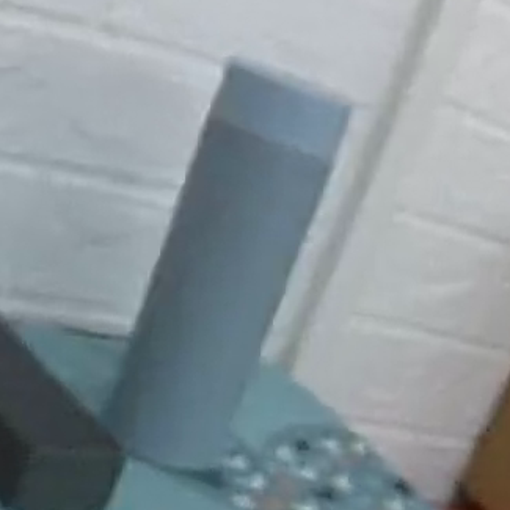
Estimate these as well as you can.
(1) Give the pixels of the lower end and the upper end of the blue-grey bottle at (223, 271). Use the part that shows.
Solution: (154, 463) and (290, 79)
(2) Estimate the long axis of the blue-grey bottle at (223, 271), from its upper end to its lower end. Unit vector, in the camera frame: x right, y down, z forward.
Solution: [-0.34, 0.92, 0.21]
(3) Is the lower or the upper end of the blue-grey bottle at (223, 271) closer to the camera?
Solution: the upper end
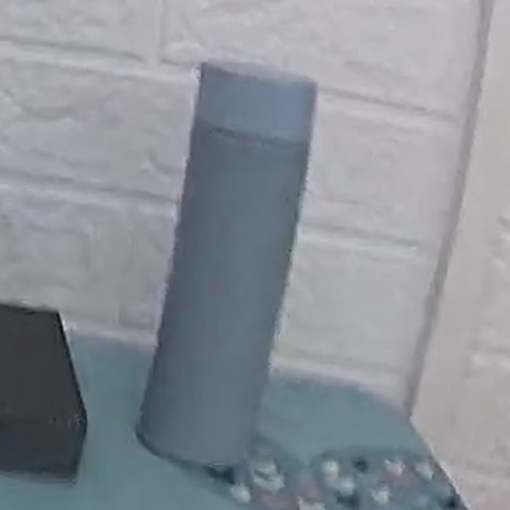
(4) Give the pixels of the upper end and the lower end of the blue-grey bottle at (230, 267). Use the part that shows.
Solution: (257, 68) and (189, 464)
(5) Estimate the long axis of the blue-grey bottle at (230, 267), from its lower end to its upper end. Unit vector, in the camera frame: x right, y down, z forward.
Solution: [0.19, -0.96, -0.20]
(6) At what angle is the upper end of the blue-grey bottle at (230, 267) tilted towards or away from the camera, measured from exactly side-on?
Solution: 13 degrees towards the camera
